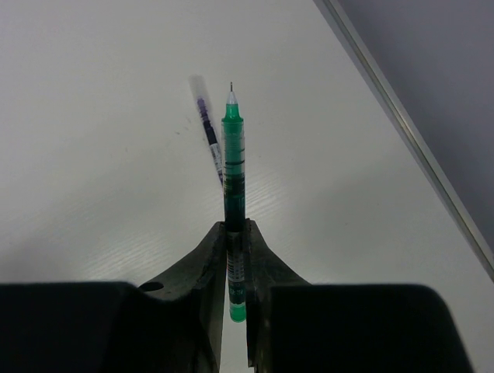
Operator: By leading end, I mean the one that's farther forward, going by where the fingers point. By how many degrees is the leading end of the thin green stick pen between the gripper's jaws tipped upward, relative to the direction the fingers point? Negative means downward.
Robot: 62
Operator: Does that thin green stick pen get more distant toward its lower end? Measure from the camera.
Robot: Yes
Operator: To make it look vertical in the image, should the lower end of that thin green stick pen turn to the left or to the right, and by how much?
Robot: Turn it to the left by 1 deg
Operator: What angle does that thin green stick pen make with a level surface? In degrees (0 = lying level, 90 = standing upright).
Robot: 32 deg
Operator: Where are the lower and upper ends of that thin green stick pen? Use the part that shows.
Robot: (237, 321) and (232, 83)
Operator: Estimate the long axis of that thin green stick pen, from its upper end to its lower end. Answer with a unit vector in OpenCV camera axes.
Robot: [0.00, 0.93, 0.36]
